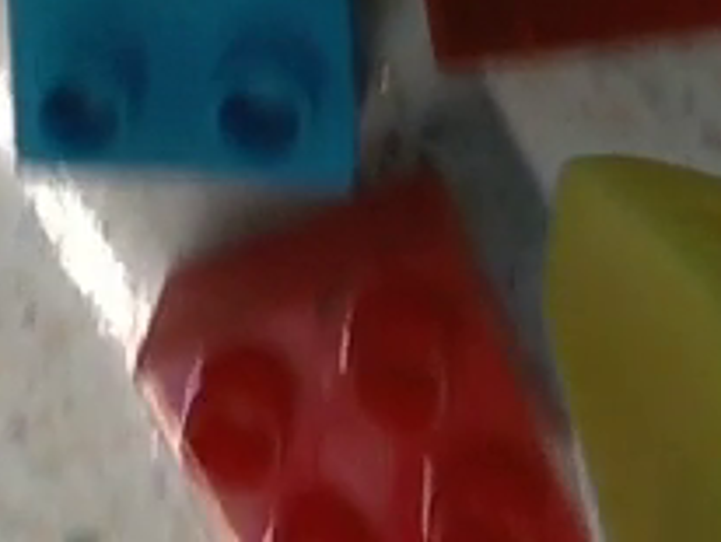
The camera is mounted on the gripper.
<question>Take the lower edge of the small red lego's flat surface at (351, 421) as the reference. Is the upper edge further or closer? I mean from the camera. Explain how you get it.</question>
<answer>Normal (right, down, forward): x=0.01, y=0.45, z=-0.89
Result: Closer</answer>
